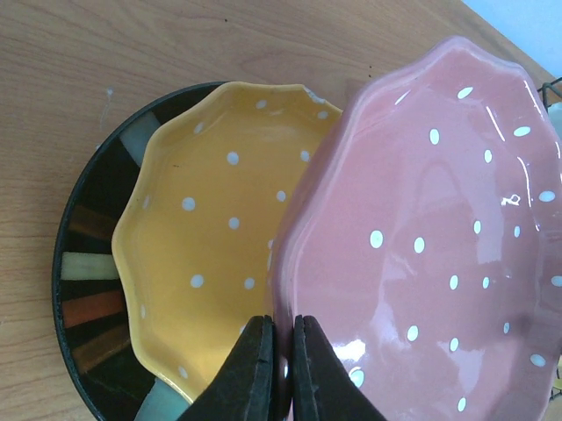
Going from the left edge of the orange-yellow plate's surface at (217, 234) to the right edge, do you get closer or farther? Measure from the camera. Farther
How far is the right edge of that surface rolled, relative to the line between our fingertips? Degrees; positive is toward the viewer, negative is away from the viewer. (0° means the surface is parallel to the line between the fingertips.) -37
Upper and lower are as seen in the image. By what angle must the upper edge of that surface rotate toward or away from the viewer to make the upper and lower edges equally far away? Turn it 1 deg toward the viewer
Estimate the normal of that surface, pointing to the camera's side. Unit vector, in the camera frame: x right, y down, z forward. x=0.59, y=-0.07, z=-0.81
